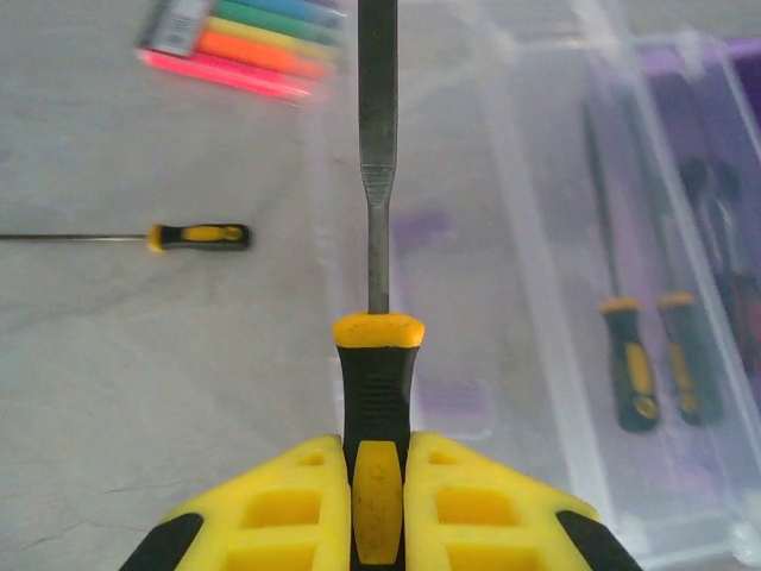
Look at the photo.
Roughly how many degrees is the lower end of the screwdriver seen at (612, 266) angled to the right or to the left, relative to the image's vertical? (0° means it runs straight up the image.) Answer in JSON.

{"direction": "right", "degrees": 10}

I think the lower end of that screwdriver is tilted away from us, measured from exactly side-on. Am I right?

no

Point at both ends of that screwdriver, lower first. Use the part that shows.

(640, 431) and (584, 106)

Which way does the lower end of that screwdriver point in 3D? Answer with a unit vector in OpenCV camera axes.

x=-0.10, y=0.86, z=-0.49

